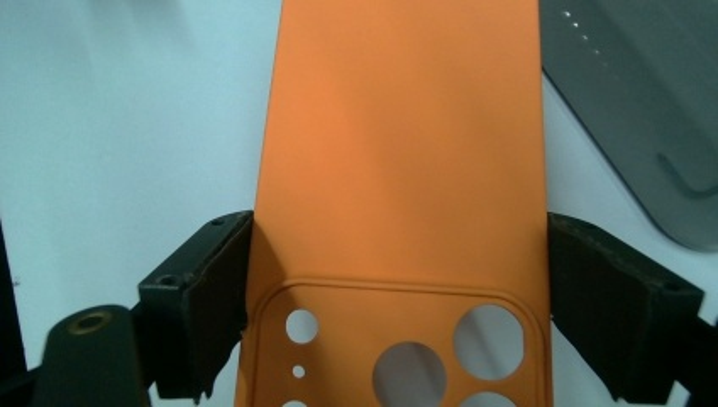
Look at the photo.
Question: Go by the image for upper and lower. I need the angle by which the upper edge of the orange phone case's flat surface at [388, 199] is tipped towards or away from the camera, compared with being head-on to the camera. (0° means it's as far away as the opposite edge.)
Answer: Away by 14°

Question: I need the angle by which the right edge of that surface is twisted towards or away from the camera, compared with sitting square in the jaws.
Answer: Towards by 3°

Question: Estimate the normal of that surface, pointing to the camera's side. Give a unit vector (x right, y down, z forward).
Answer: [-0.04, -0.23, -0.97]

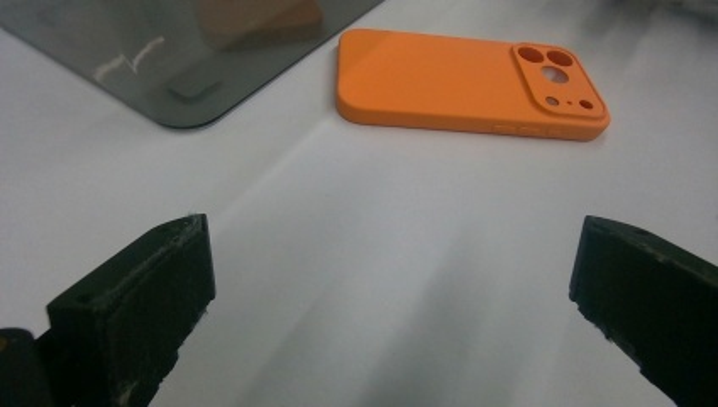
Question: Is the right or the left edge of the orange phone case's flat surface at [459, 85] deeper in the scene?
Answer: Right

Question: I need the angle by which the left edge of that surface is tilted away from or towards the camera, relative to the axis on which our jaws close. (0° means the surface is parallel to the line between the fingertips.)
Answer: Towards by 4°

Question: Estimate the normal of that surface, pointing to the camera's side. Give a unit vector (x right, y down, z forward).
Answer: [0.07, -0.57, -0.82]

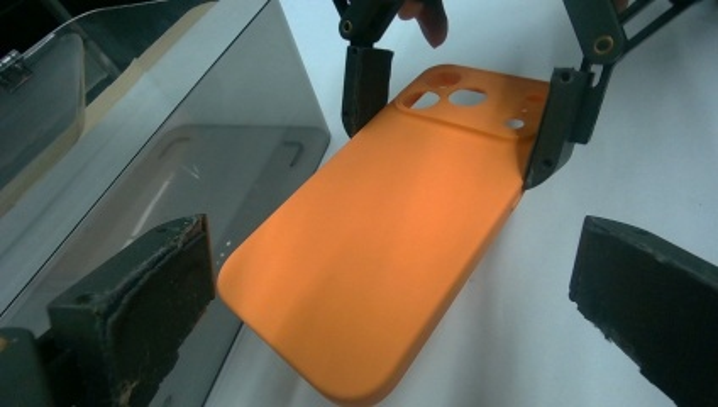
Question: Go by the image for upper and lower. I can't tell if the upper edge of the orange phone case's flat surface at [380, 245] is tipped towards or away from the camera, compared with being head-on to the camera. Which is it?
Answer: Away

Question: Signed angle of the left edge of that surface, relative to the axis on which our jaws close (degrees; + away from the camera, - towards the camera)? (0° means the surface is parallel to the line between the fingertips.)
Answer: 13

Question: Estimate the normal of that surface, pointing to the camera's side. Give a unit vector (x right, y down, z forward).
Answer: [-0.22, -0.62, -0.75]

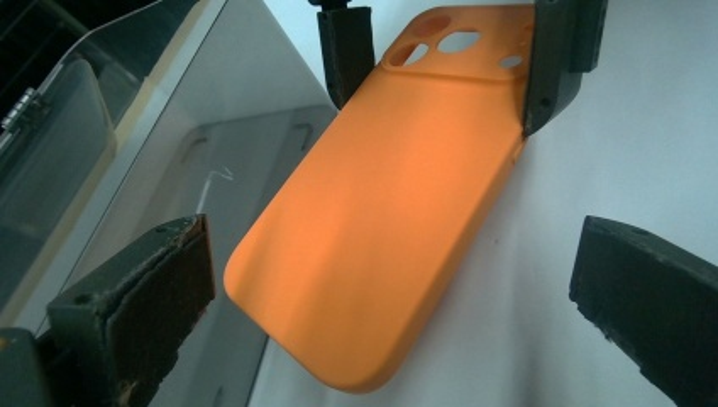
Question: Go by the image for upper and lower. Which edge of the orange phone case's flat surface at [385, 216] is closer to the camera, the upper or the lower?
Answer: Lower

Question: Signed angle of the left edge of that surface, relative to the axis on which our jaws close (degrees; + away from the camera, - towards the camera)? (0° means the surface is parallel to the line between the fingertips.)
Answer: 24

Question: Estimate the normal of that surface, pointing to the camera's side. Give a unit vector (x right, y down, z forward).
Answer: [-0.40, -0.49, -0.77]

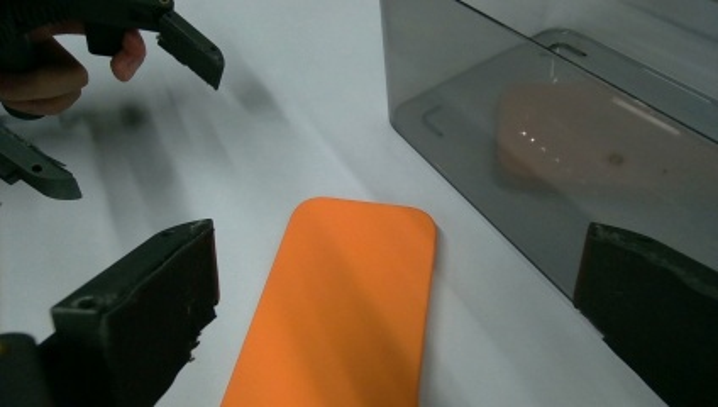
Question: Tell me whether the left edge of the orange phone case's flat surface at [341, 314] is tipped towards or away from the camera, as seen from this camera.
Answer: Away

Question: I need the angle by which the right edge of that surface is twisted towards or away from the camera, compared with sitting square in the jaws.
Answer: Towards by 7°

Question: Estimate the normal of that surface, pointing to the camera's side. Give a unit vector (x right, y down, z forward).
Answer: [-0.11, -0.58, -0.81]

